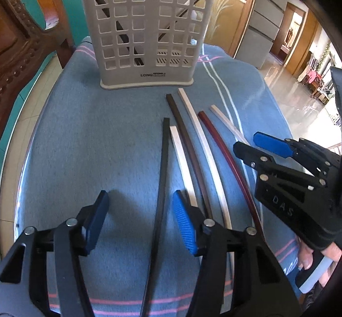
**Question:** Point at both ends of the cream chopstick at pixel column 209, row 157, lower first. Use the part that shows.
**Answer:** column 228, row 229 and column 179, row 88

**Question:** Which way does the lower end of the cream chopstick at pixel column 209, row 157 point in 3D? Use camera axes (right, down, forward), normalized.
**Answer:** x=0.24, y=0.90, z=-0.38

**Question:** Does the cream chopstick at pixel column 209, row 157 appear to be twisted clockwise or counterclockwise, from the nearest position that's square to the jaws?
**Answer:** Counterclockwise.

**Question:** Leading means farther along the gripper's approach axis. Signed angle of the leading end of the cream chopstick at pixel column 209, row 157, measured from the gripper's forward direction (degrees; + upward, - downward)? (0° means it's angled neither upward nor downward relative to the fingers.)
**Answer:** 49

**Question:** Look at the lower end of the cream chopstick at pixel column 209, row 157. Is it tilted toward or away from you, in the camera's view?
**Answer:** Toward me.

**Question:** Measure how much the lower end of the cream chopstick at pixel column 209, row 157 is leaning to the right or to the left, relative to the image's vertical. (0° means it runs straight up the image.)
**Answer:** 19 degrees to the right.

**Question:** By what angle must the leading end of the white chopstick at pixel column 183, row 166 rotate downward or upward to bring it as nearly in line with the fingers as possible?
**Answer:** Turn it 50 degrees downward.

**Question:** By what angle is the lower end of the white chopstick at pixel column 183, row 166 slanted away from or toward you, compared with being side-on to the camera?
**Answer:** 19 degrees toward me.

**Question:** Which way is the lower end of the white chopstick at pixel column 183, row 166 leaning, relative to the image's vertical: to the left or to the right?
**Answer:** To the right.

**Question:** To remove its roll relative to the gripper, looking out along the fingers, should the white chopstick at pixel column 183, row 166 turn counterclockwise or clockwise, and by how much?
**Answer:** Turn it 11 degrees clockwise.

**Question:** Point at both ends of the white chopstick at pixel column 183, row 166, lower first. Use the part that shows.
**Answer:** column 193, row 207 and column 171, row 125

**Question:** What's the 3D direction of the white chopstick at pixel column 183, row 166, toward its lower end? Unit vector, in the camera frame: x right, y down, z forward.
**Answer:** x=0.23, y=0.90, z=-0.37

